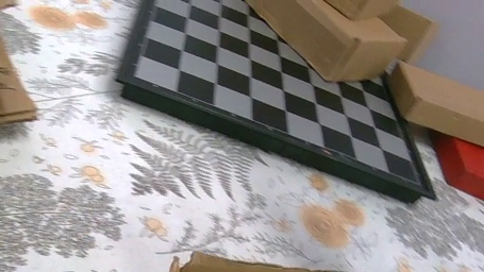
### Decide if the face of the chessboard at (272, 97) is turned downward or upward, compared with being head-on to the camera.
Upward.

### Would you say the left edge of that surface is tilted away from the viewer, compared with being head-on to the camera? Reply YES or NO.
NO

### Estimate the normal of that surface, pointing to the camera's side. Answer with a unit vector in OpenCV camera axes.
x=0.43, y=-0.74, z=-0.53

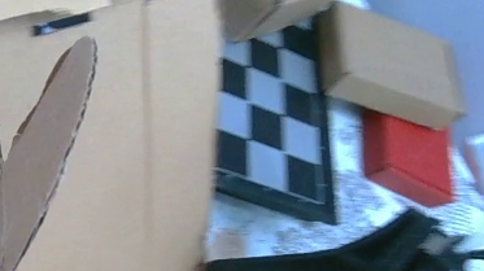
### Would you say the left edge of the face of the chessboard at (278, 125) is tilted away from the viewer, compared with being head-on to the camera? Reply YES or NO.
NO

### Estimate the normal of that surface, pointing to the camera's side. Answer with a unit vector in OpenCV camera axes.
x=0.62, y=-0.43, z=-0.65

